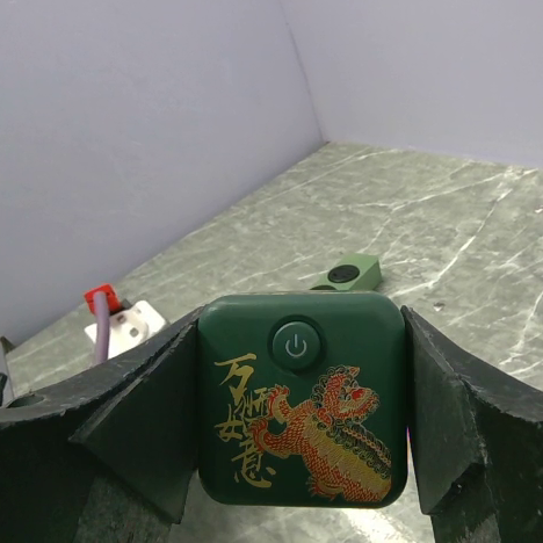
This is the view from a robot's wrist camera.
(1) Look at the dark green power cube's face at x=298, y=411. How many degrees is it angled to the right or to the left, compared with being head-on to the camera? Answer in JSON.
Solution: {"direction": "left", "degrees": 6}
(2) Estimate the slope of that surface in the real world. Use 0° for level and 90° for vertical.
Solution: 49°.
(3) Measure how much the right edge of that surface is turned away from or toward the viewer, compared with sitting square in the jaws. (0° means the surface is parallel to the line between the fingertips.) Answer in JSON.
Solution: {"direction": "toward", "degrees": 3}
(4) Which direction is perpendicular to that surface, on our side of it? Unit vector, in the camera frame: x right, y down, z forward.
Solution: x=-0.17, y=-0.10, z=-0.98
